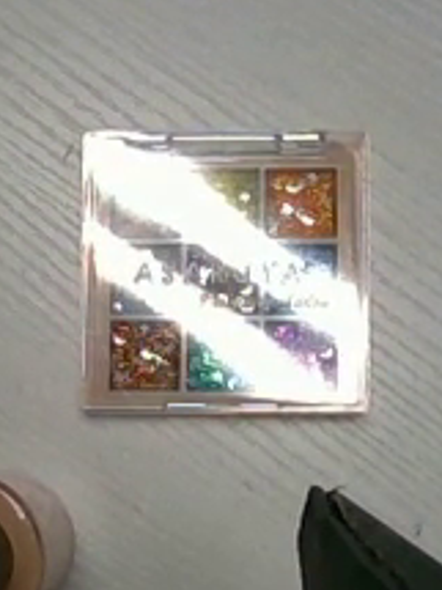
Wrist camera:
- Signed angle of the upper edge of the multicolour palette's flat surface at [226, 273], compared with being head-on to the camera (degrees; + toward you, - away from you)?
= -9
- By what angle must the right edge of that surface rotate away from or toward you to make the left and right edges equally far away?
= Turn it 1° toward me
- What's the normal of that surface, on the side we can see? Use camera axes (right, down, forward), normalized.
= x=0.01, y=-0.14, z=-0.99
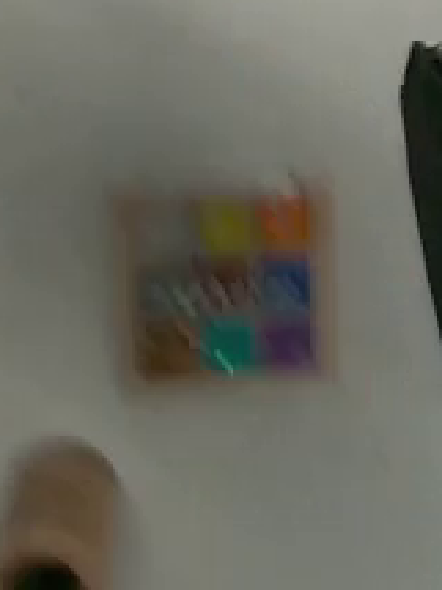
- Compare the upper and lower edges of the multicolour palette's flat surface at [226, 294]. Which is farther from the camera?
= Lower
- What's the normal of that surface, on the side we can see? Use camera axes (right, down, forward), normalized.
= x=0.04, y=0.35, z=-0.94
